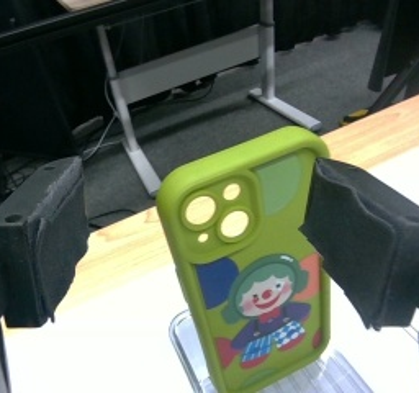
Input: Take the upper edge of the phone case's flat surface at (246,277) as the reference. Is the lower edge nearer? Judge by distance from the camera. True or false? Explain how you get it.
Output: Normal (right, down, forward): (0.41, 0.43, -0.80)
Result: false
